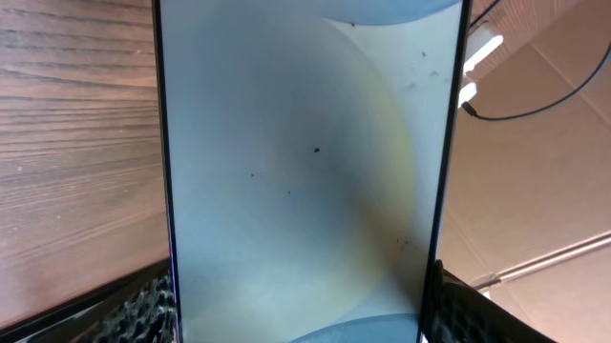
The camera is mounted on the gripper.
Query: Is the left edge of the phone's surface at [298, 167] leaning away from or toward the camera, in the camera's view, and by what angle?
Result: 3 deg away.
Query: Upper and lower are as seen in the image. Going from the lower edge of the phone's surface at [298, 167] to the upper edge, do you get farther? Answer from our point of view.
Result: No.
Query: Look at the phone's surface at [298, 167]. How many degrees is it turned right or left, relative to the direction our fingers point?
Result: 2 deg left.
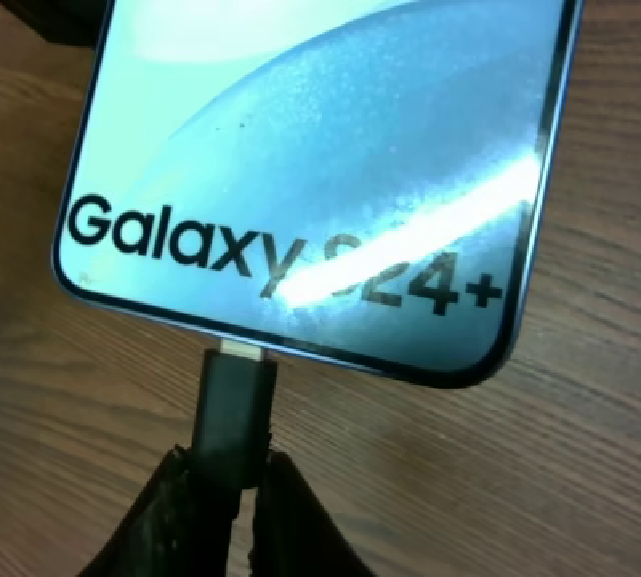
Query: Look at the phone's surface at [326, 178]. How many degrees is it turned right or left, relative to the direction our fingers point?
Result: 20 deg left.
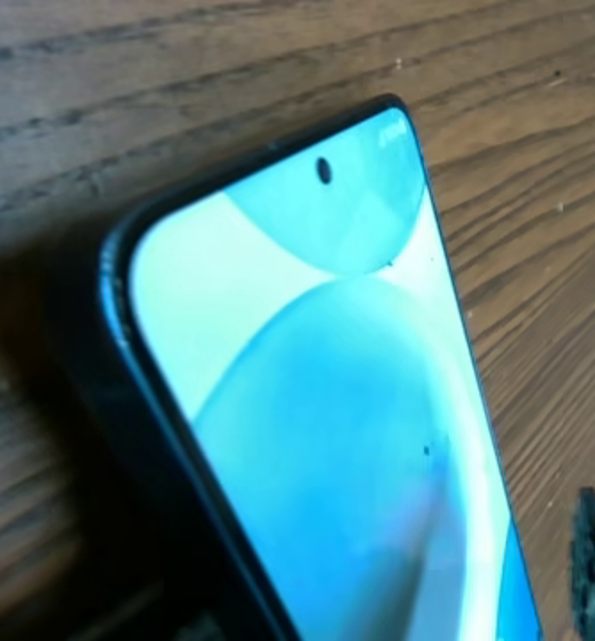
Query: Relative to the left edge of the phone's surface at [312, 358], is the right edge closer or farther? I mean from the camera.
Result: Farther.
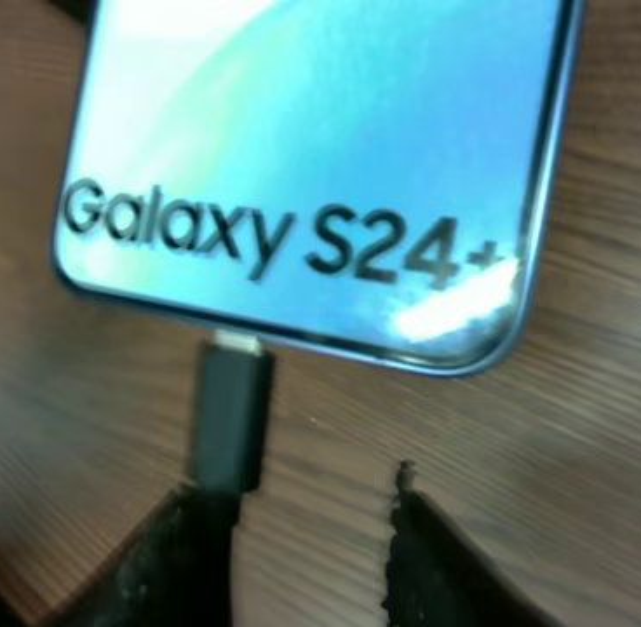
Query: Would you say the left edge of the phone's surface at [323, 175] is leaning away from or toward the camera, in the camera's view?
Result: Away.
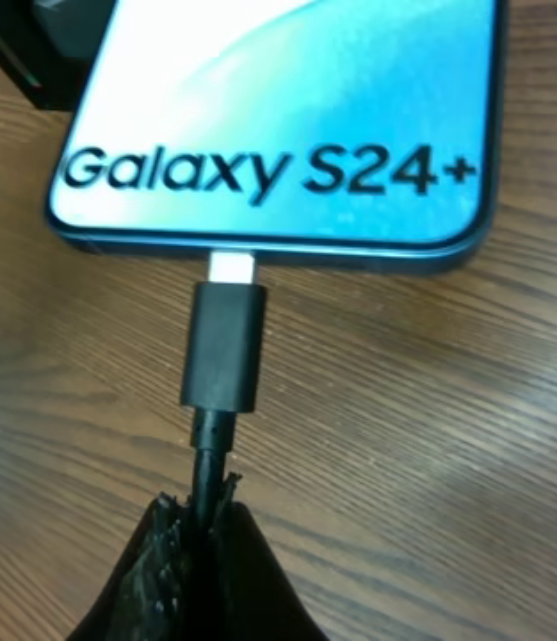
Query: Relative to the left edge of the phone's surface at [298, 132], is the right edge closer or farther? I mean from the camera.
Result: Closer.
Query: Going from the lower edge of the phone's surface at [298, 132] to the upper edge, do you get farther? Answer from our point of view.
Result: Yes.
